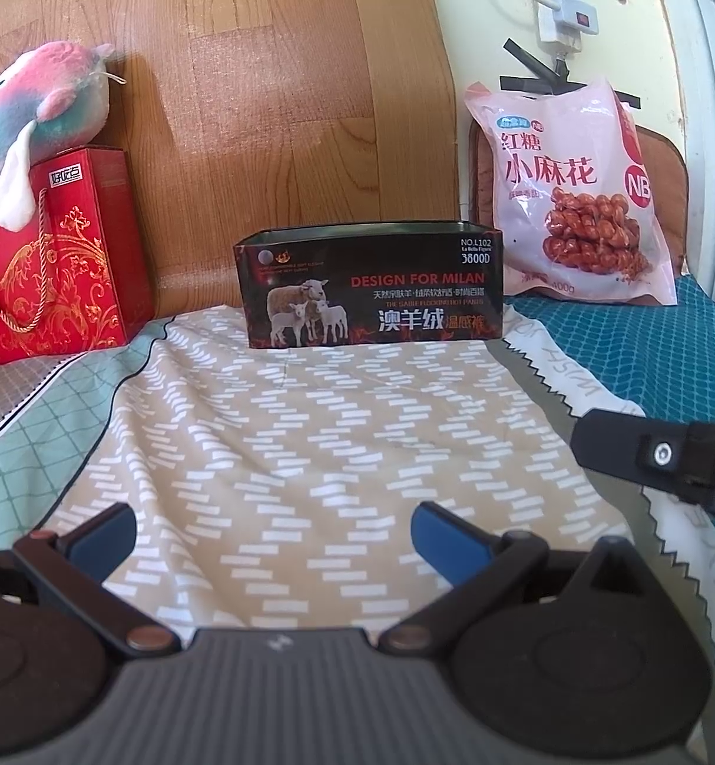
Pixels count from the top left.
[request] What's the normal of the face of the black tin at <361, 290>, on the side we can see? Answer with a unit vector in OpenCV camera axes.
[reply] x=0.03, y=0.42, z=-0.91
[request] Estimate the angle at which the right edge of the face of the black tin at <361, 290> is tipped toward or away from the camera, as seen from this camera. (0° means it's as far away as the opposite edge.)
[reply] away from the camera by 3 deg
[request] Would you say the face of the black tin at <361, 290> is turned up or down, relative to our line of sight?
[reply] down
